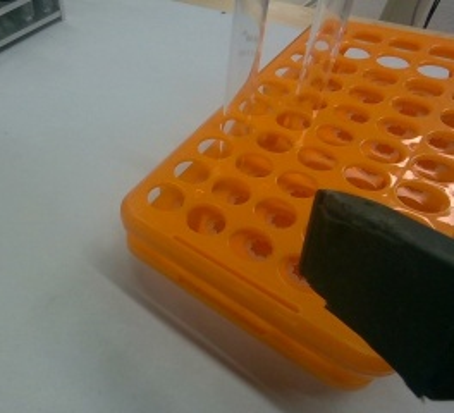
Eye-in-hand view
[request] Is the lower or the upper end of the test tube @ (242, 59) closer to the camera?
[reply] upper
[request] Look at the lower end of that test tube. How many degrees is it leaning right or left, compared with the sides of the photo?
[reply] left by 9°
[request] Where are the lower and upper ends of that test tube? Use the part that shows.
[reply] (234, 113) and (252, 0)
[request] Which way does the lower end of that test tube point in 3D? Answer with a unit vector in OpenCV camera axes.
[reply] x=-0.12, y=0.68, z=0.73
